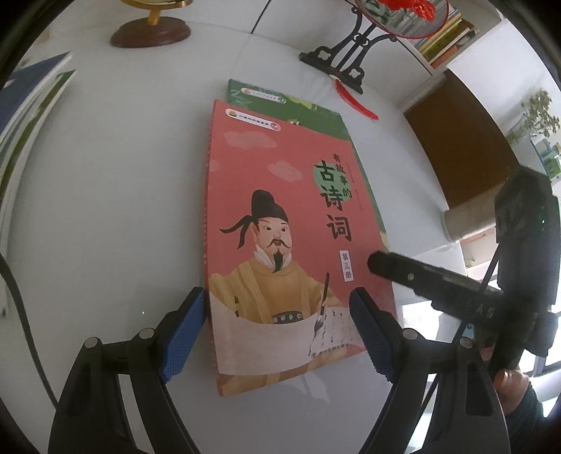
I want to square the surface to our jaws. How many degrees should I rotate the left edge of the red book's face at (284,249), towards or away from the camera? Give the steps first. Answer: Normal (right, down, forward): x=0.47, y=-0.36, z=-0.80
Line between the fingertips: x=1.00, y=0.01, z=0.02
Result: Turn it 27 deg away from the camera
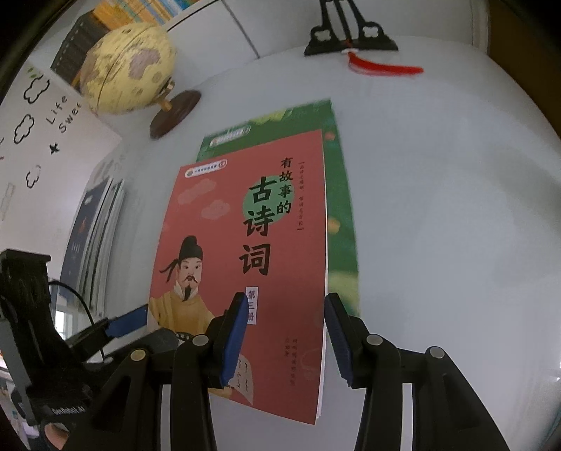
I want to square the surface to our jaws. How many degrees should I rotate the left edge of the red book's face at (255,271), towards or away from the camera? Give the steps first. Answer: Normal (right, down, forward): x=-0.32, y=-0.43, z=-0.84
Line between the fingertips: x=1.00, y=0.00, z=-0.01
Result: Turn it 18 deg towards the camera
